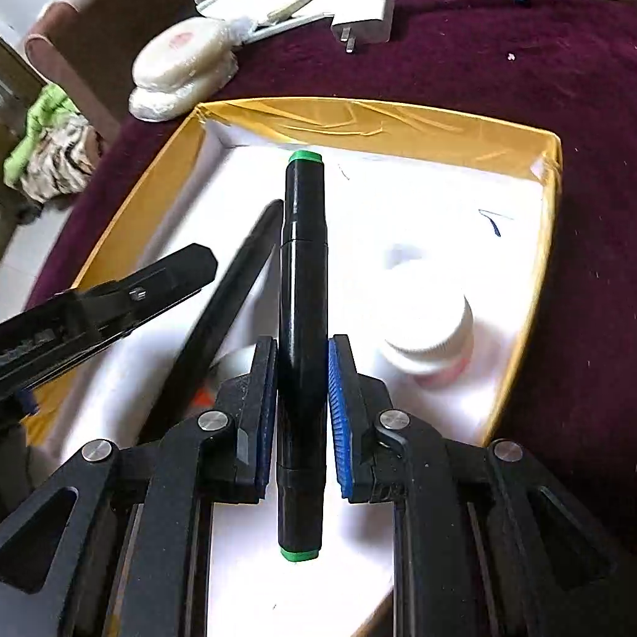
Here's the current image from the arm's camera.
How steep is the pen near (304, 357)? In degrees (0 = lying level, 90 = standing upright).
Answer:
10 degrees
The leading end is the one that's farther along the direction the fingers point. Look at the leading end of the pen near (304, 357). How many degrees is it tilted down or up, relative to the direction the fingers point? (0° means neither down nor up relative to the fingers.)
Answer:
56 degrees up
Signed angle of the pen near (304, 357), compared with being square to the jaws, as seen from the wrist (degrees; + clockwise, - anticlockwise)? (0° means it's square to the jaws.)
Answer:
1
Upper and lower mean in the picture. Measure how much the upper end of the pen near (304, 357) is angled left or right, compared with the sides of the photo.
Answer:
1 degree right
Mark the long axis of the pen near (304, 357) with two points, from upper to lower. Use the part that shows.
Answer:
(306, 150) and (299, 561)
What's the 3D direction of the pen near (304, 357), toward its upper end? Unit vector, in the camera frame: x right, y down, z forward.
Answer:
x=0.01, y=-0.99, z=0.15
